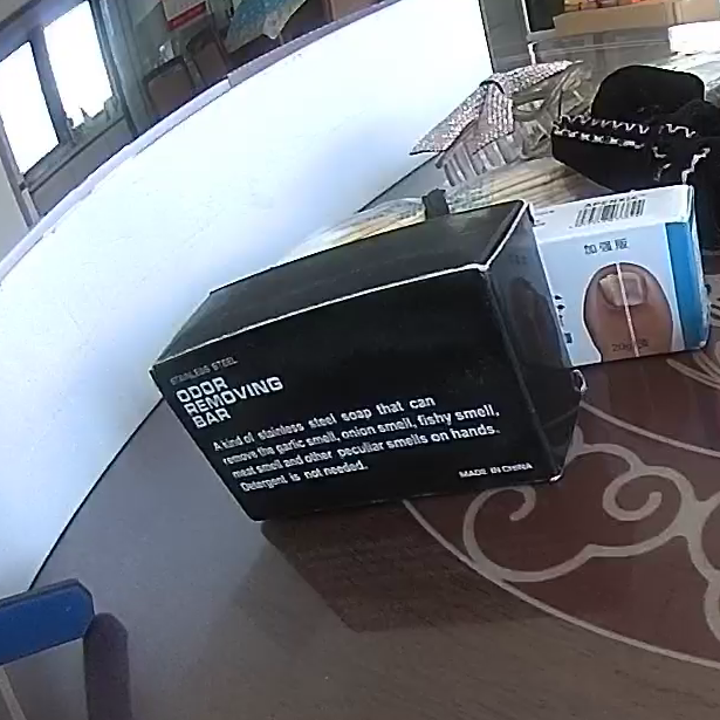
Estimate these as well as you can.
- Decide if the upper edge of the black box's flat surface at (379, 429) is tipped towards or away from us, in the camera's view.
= Towards
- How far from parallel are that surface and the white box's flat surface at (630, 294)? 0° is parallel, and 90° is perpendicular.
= 2°
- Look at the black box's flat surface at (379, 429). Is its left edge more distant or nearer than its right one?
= More distant
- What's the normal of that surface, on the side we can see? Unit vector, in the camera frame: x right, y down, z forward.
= (-0.35, 0.59, -0.73)
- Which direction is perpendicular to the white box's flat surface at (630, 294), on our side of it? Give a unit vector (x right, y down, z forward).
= (-0.32, 0.61, -0.73)
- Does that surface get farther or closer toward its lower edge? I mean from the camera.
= Farther
